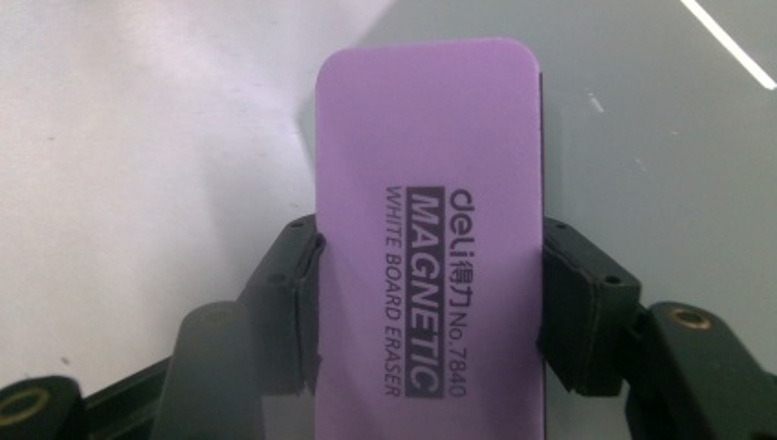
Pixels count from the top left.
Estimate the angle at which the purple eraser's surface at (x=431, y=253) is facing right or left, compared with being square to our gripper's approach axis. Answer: 10° left
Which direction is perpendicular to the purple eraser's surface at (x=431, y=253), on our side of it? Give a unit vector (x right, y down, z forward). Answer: x=-0.15, y=-0.03, z=-0.99
